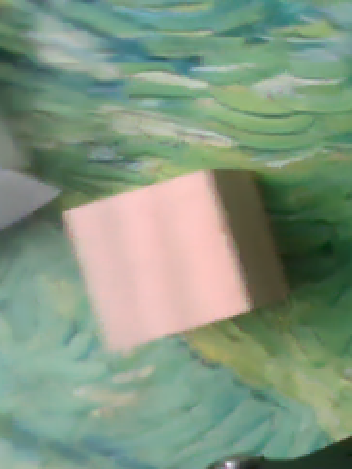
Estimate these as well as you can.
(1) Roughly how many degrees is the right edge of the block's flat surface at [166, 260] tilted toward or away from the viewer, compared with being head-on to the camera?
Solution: Toward the viewer by 24°.
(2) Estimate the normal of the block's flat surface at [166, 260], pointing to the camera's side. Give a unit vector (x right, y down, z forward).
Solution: (-0.40, 0.05, -0.92)
